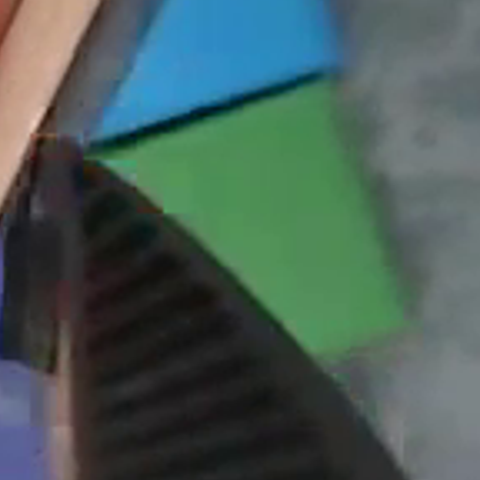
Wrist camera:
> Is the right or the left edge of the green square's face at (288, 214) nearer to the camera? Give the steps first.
Normal (right, down, forward): (0.16, 0.18, -0.97)
Result: Left.
